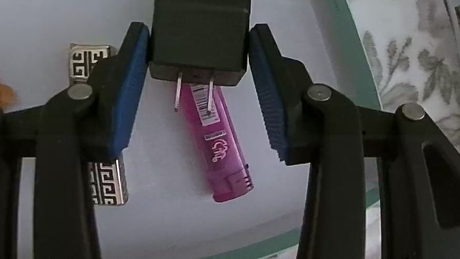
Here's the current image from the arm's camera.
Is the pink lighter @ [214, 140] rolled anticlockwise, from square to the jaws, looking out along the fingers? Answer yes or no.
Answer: Yes.
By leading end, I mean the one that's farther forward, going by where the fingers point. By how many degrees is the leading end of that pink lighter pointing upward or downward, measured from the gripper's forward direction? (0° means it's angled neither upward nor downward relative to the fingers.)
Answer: 42 degrees upward.
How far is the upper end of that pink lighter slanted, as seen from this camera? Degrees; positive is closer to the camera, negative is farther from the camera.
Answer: 2
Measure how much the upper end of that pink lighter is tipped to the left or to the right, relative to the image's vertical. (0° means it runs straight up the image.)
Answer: 22 degrees to the left.
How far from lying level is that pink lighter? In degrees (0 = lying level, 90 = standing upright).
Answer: 12 degrees.
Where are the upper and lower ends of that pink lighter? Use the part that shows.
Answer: [191, 81] and [238, 197]
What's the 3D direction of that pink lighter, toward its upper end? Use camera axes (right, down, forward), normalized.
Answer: [-0.37, -0.93, -0.03]
